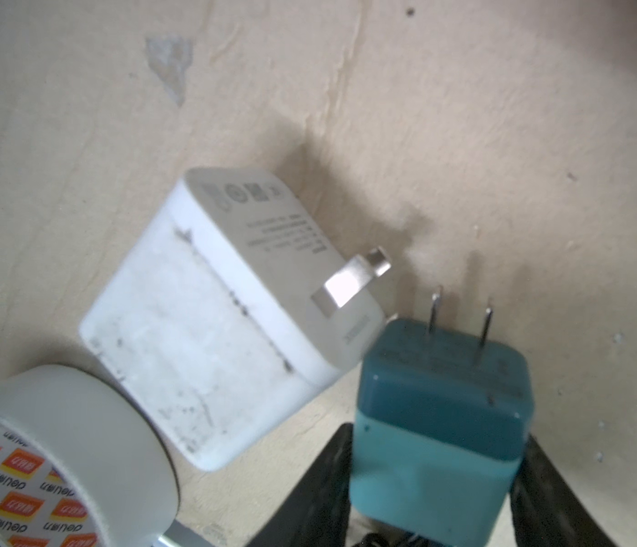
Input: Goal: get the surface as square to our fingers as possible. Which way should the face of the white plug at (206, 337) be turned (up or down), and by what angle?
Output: Turn it down by 12 degrees.
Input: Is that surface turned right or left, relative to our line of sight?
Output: Left.
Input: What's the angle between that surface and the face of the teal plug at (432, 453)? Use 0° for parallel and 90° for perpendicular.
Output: 4 degrees.
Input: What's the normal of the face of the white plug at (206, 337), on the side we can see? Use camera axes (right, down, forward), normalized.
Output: [-0.51, 0.27, -0.82]
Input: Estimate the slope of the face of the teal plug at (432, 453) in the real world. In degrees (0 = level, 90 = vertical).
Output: 4 degrees.
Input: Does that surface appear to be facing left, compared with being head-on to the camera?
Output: Yes.
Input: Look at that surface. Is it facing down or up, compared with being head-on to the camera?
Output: Down.
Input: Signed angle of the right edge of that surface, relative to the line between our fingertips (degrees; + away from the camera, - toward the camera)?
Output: -8
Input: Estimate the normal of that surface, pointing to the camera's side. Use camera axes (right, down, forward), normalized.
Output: [-0.46, 0.25, -0.85]
